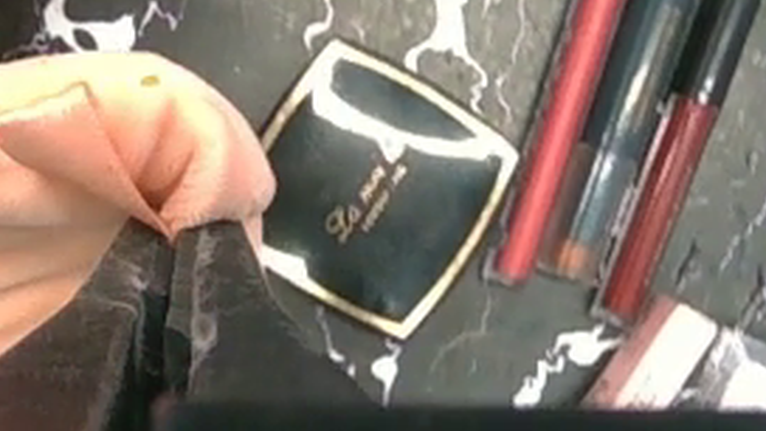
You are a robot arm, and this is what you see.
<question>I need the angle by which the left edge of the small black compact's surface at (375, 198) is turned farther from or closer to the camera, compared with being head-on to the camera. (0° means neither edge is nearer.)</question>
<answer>Closer by 4 deg.</answer>
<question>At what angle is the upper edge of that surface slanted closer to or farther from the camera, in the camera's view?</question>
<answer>Closer by 3 deg.</answer>
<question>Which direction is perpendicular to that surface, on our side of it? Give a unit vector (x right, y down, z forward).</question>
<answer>(0.07, 0.06, -1.00)</answer>
